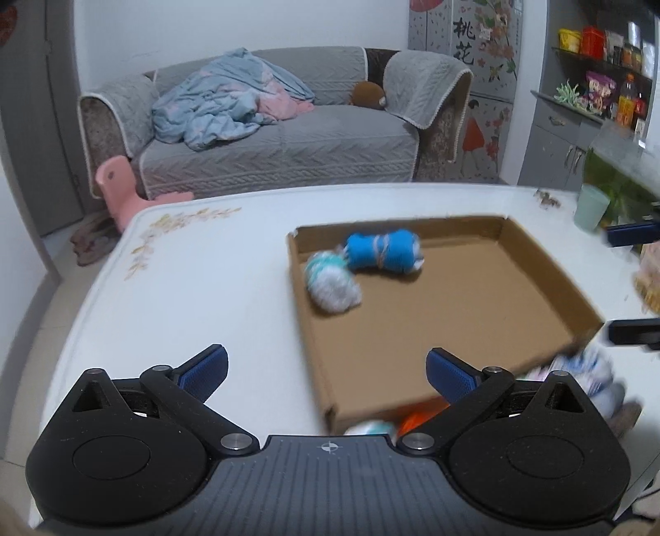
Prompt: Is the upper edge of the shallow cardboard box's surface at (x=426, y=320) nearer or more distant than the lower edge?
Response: more distant

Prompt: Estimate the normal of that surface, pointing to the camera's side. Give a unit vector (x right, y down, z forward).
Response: [0.01, -0.76, -0.65]

